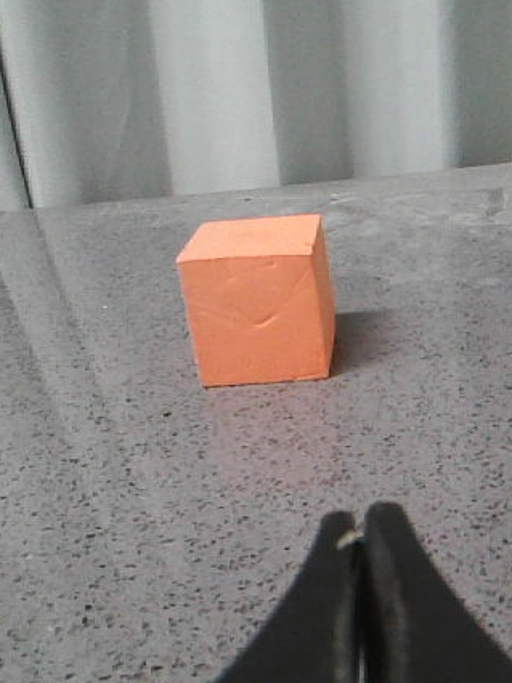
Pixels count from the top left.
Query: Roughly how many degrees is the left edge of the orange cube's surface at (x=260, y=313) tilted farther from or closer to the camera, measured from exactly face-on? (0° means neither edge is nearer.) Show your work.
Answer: Normal (right, down, forward): (-0.13, 0.41, -0.90)
Result: 8 degrees farther from the camera
